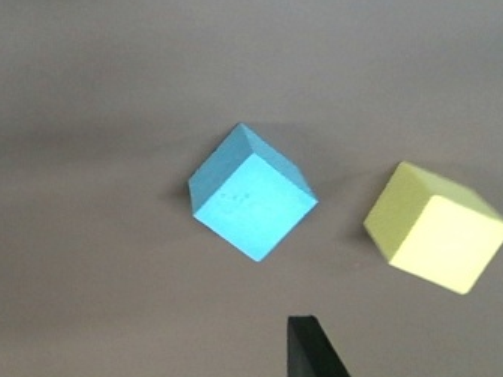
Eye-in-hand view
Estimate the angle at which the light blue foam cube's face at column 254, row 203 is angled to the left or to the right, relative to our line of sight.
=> to the right by 9°
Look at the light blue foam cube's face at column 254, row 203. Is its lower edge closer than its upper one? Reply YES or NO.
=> NO
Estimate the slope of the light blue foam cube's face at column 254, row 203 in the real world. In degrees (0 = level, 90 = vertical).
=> 0°
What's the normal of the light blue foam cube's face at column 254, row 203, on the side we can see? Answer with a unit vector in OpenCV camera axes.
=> x=0.14, y=0.44, z=-0.89
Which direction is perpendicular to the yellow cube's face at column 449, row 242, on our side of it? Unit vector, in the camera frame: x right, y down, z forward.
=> x=0.15, y=0.41, z=-0.90
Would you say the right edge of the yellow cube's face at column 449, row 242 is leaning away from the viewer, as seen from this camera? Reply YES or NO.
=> YES
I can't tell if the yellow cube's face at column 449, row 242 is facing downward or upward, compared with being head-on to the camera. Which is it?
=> downward
